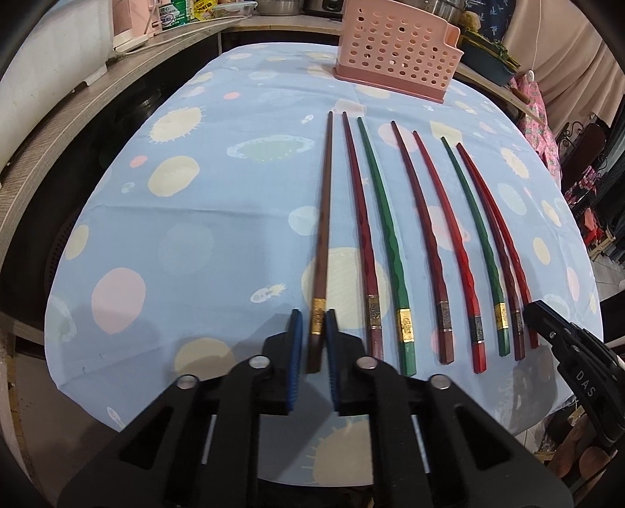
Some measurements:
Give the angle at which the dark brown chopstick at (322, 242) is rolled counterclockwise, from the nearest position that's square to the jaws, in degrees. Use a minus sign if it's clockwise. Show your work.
Ends: upper (330, 111); lower (313, 373)
Axis, lower to upper (right, down, forward): [0.08, -0.88, 0.46]
Fingers: [-0.01, -0.27, 0.96]
Result: -6
